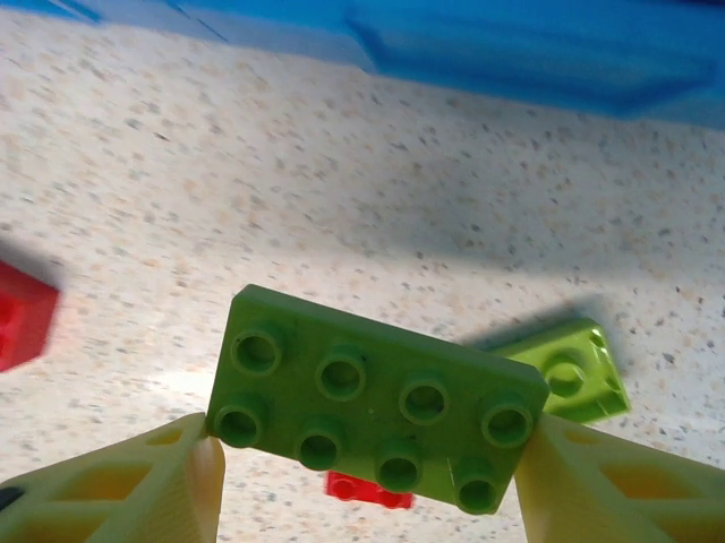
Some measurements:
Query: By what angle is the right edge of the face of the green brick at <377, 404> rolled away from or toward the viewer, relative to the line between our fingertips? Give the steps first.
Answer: Normal (right, down, forward): (-0.08, 0.18, -0.98)
Line between the fingertips: (1.00, -0.01, -0.01)
Result: toward by 4°
